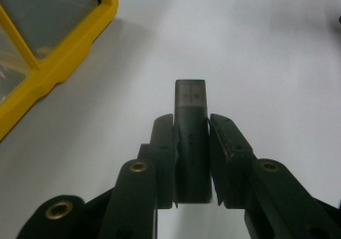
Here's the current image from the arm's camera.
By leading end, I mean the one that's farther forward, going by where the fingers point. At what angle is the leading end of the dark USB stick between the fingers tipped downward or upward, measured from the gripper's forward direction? upward by 54 deg
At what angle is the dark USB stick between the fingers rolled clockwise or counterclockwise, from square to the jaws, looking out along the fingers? 0 deg
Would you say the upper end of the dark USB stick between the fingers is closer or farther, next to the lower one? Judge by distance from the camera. farther
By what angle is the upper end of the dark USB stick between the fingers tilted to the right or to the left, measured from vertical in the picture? to the left by 2 deg
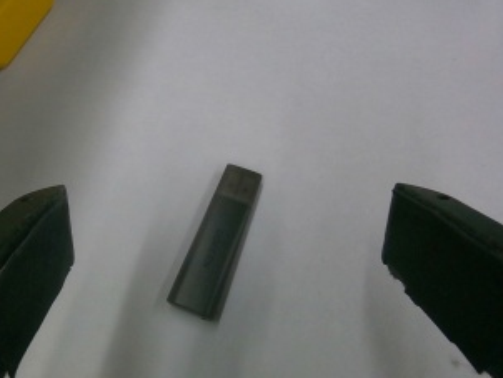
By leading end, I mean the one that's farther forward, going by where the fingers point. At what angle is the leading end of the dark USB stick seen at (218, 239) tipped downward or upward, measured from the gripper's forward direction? upward by 48 deg
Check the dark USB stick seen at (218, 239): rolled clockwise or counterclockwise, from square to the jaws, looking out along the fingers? clockwise
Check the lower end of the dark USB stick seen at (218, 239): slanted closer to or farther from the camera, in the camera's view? closer to the camera
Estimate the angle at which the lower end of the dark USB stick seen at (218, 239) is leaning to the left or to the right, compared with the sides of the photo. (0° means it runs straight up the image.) to the left by 20 deg
